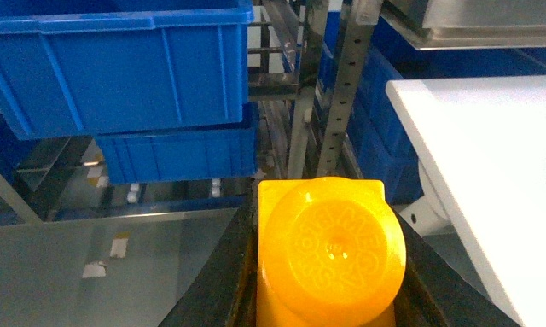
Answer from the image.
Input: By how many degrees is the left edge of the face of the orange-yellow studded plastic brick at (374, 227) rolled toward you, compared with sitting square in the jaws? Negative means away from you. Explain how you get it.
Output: Normal (right, down, forward): (-0.06, -0.22, -0.97)
Line between the fingertips: (1.00, -0.03, -0.03)
Result: -1
